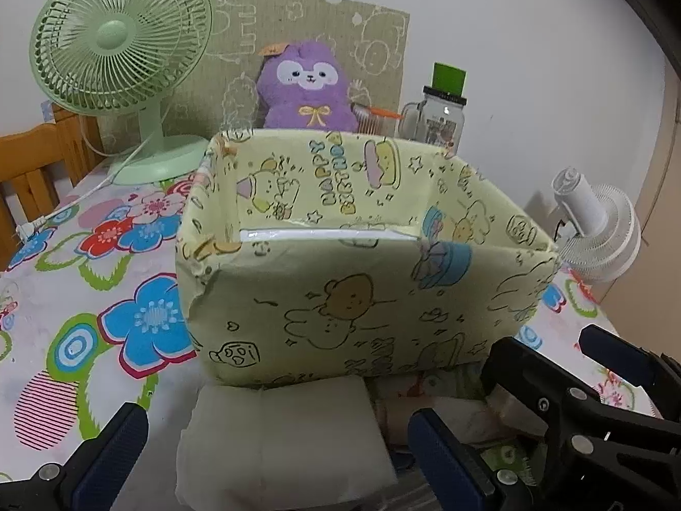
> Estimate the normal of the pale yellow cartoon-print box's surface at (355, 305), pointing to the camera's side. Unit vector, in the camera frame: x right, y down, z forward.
[0.24, 0.63, -0.74]
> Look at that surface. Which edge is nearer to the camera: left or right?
The left edge.
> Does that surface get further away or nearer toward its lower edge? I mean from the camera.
Further away.
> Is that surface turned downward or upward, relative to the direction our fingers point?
Downward.
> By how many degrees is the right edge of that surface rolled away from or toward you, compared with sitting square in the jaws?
Away from me by 5 degrees.
